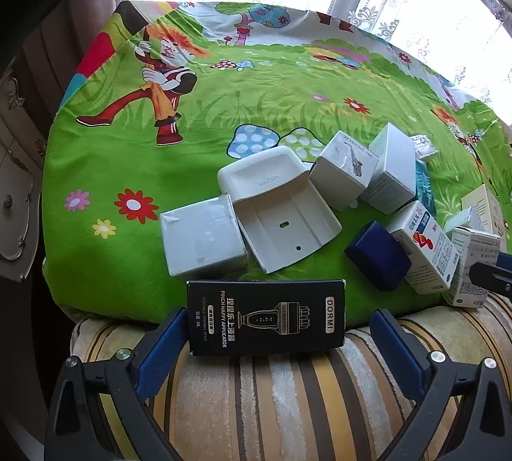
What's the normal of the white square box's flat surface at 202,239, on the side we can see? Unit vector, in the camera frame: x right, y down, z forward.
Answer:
(0.06, -0.39, -0.92)
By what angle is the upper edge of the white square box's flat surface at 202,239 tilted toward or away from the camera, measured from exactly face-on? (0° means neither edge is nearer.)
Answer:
21° away
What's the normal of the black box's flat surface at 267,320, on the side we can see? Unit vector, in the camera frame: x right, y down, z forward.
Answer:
(0.08, -0.22, -0.97)
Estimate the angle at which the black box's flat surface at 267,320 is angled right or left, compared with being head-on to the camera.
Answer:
8° right
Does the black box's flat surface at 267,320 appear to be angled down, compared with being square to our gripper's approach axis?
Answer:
Nope
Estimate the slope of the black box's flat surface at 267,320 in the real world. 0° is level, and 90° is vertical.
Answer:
10°
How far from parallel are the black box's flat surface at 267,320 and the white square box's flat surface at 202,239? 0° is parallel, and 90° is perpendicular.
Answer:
10°
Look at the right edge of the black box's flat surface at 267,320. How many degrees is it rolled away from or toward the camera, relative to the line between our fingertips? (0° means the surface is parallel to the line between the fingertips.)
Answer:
10° away
